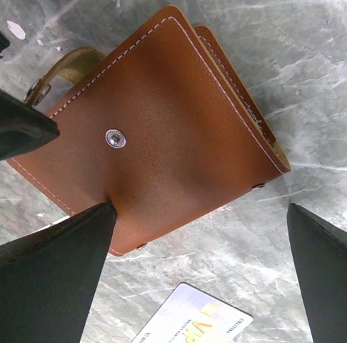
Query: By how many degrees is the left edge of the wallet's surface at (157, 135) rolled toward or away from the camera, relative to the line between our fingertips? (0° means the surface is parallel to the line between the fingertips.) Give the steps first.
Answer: Normal (right, down, forward): [-0.22, 0.51, -0.83]
Line between the fingertips: [0.99, 0.01, -0.12]
Result: 7° away.
